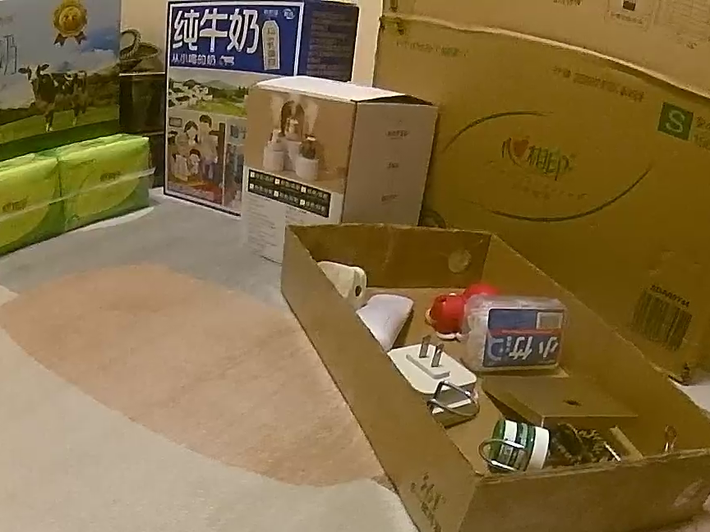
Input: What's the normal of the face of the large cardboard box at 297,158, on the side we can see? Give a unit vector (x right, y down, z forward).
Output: (-0.62, 0.20, -0.76)
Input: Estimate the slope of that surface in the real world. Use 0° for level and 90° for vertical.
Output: 89°
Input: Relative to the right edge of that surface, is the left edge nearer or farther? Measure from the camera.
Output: farther
